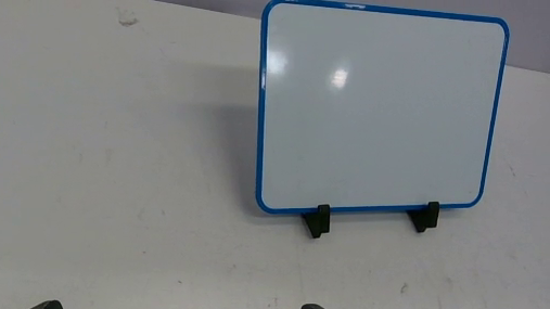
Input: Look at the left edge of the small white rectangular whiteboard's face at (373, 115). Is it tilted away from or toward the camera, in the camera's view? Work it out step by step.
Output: Normal (right, down, forward): x=0.40, y=0.01, z=-0.92
Result: toward the camera
